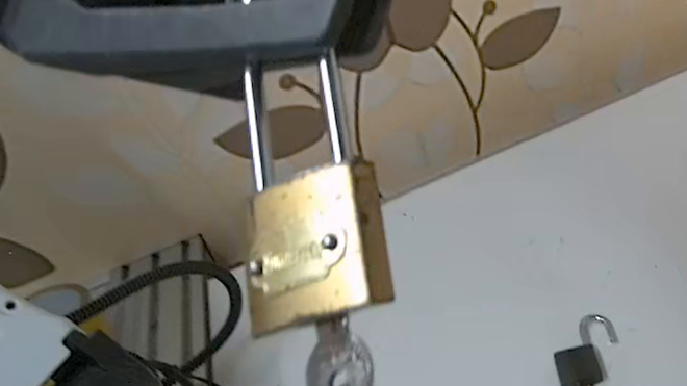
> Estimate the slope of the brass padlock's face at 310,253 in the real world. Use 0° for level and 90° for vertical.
50°
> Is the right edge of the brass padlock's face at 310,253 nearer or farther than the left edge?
nearer
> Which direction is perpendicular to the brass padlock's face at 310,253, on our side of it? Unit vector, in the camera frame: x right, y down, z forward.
(-0.59, -0.04, -0.81)
